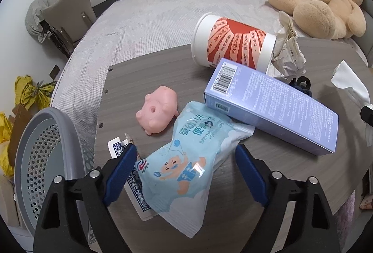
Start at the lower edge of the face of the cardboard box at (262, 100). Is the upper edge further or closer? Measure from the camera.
Further.

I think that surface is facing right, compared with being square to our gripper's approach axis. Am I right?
No.

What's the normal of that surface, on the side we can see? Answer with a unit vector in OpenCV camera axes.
(-0.15, -0.23, -0.96)

